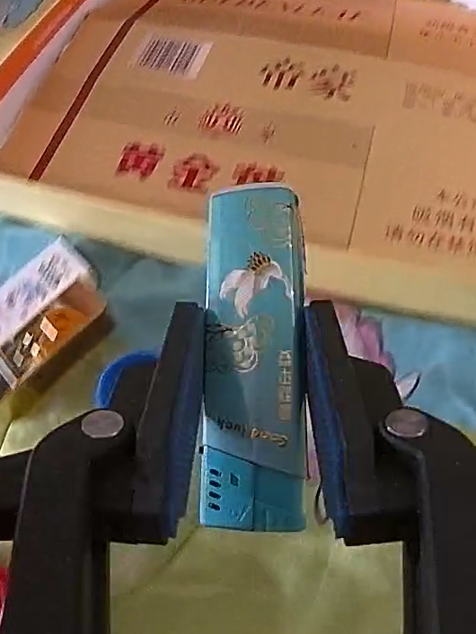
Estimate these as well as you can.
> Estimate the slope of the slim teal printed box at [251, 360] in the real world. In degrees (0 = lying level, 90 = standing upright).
11 degrees
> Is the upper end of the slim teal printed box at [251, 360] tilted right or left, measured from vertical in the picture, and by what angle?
2 degrees left
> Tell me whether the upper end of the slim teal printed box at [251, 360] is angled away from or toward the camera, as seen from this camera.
away from the camera
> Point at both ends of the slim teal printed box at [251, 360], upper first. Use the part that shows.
[247, 184] and [256, 533]
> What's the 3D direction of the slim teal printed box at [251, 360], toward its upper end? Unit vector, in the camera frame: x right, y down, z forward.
[-0.02, -0.97, 0.25]
